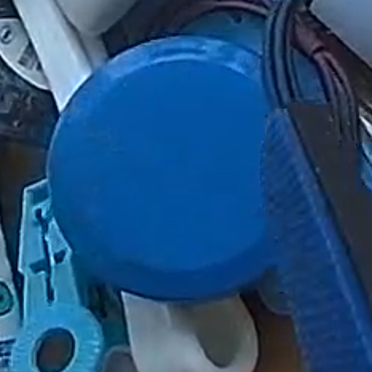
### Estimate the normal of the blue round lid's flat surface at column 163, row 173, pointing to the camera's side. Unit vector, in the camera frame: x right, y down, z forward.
x=-0.13, y=-0.13, z=-0.98

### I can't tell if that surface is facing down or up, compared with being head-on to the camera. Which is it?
Up

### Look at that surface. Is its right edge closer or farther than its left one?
Closer

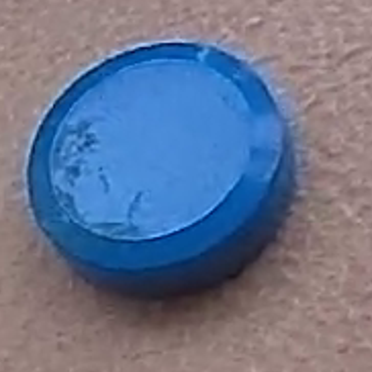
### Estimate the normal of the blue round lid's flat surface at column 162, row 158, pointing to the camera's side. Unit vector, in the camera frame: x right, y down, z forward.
x=-0.26, y=-0.50, z=-0.83

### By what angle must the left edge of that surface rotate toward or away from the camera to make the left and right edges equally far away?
Turn it toward the camera by 19 degrees

